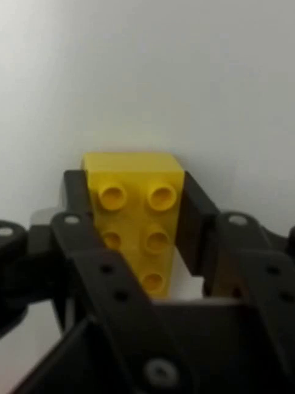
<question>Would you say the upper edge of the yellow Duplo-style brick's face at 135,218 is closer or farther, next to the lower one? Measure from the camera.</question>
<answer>closer</answer>
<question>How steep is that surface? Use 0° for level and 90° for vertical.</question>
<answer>8°</answer>
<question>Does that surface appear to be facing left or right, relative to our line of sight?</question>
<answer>right</answer>
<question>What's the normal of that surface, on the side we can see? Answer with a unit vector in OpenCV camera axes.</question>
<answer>x=0.25, y=0.32, z=-0.92</answer>
